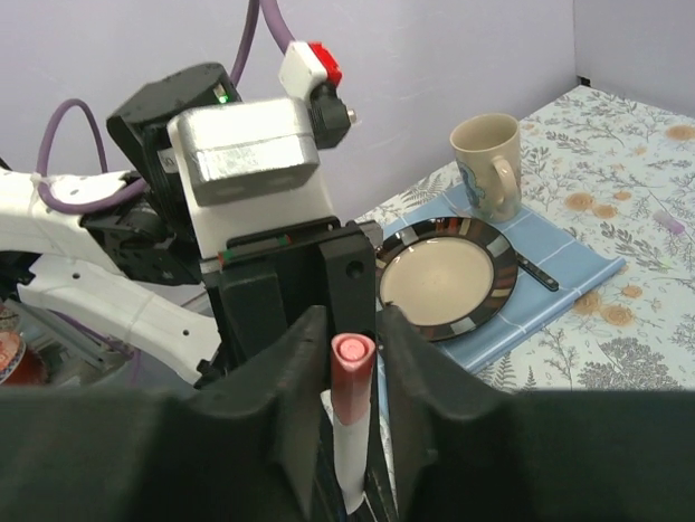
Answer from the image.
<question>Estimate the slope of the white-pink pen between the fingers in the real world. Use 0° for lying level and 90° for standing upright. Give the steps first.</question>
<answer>Ends: lower (x=347, y=513); upper (x=353, y=334)
Axis, upper to lower (right, down, forward): [-0.01, 0.75, 0.66]
Up: [-0.31, -0.67, -0.67]
Result: 71°.</answer>
